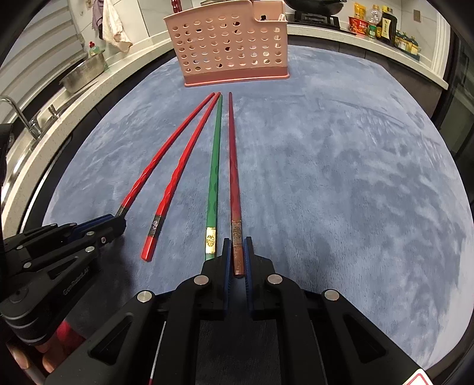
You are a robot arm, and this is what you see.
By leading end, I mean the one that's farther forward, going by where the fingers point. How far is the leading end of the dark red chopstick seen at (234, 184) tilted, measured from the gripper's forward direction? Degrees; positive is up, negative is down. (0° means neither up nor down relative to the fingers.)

44

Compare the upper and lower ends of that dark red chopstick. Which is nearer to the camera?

lower

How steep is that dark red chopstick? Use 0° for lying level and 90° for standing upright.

1°

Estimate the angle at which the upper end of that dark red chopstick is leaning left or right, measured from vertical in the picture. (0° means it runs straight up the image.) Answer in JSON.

{"direction": "left", "degrees": 3}

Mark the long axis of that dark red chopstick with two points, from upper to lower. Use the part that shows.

(230, 92) and (239, 277)

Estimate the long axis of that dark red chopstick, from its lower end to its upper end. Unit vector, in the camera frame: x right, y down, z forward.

x=-0.05, y=-0.83, z=0.55

